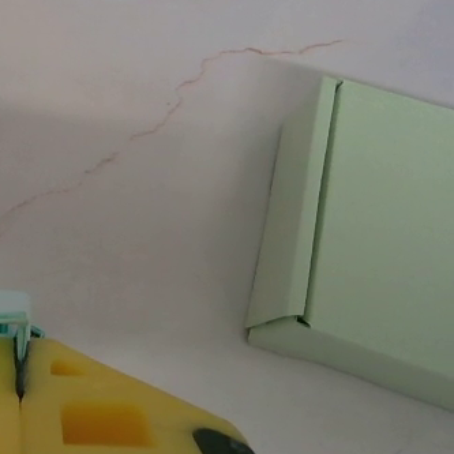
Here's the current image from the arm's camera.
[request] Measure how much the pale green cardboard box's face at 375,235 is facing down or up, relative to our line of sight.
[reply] up by 20 deg
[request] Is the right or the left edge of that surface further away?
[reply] the right edge
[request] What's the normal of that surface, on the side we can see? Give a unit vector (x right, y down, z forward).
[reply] x=0.32, y=-0.29, z=-0.90
